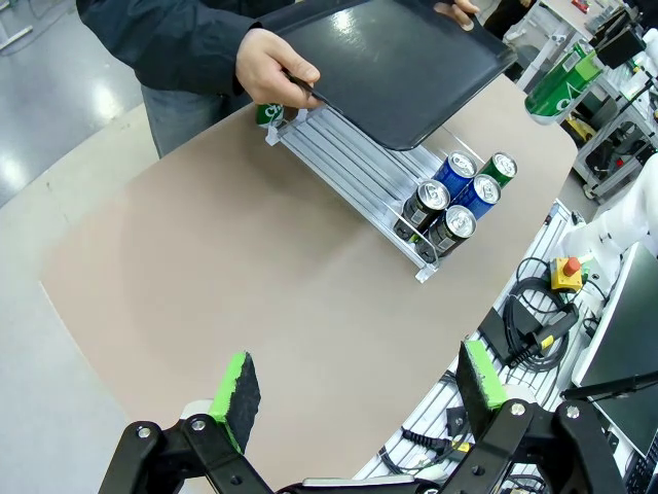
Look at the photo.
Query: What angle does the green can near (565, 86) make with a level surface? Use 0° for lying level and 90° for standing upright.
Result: 87°
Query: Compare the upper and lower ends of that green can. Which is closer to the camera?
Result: upper
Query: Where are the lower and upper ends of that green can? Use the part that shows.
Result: (534, 120) and (596, 52)
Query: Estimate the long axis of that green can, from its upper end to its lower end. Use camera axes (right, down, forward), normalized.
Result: [-0.24, 0.40, 0.88]
